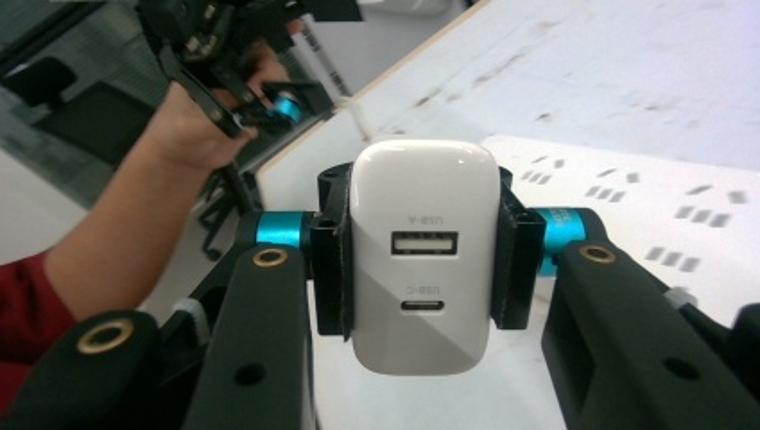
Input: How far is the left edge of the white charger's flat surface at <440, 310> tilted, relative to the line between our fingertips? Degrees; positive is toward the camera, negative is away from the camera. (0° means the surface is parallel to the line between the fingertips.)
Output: -2
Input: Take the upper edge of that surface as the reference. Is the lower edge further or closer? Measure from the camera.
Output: Further
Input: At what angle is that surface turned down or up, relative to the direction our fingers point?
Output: 6 degrees up
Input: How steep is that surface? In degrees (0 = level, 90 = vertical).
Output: 64 degrees
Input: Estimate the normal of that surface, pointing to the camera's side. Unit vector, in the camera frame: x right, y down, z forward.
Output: (-0.02, 0.19, -0.98)
